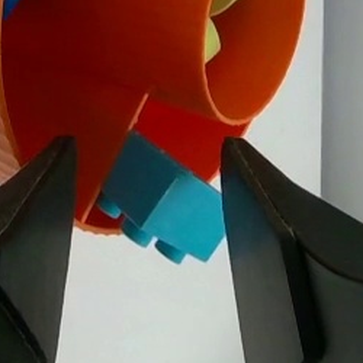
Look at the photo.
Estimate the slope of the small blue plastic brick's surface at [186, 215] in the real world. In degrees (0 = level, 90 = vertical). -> 20 deg
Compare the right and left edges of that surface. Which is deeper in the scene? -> the right edge
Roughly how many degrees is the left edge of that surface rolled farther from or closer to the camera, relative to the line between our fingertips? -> closer to the camera by 33 deg
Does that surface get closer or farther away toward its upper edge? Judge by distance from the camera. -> closer
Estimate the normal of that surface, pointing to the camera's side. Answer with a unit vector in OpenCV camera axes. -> x=0.59, y=0.31, z=-0.74
